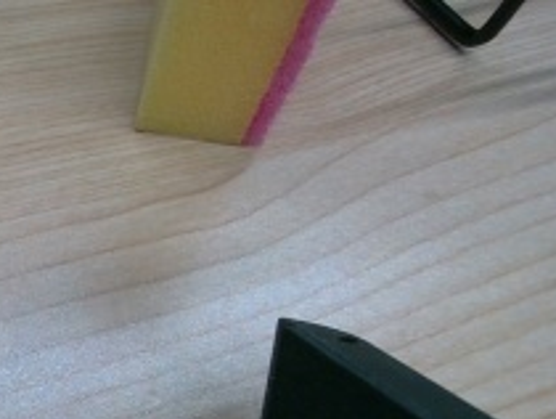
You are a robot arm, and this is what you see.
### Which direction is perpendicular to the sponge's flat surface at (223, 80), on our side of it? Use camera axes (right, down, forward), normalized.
(0.05, 0.74, -0.67)

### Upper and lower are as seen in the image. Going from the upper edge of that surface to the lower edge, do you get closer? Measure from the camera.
No

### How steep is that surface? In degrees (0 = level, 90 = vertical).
88°

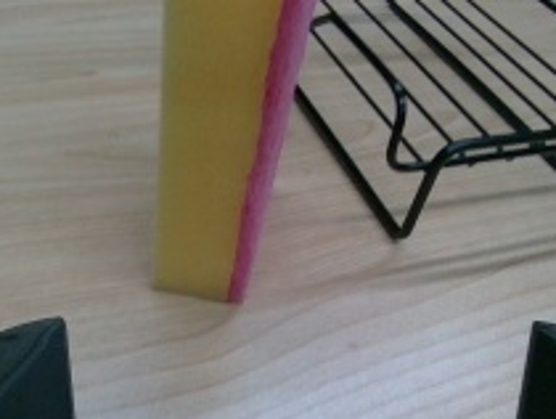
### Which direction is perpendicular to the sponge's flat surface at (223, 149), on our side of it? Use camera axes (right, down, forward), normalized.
(-0.12, 0.64, -0.76)

